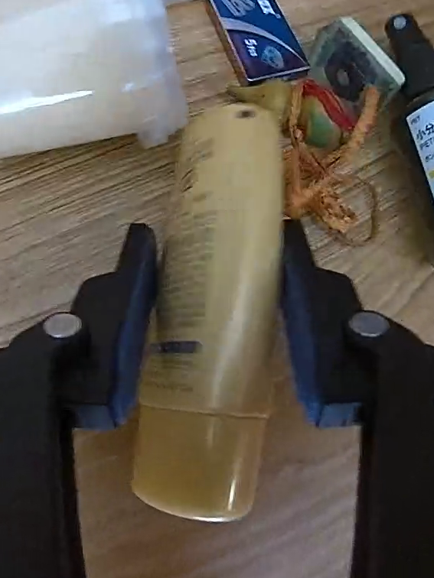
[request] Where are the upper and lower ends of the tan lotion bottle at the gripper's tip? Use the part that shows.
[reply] (242, 104) and (188, 518)
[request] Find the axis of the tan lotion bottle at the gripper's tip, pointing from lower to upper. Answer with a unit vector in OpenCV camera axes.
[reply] [0.12, -0.98, 0.18]
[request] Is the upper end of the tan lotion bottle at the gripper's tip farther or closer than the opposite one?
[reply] farther
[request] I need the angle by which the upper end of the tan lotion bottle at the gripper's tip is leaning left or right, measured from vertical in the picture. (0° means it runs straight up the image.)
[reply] 7 deg right
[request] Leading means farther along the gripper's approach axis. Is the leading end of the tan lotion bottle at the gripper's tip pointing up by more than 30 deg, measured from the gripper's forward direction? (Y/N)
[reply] Y
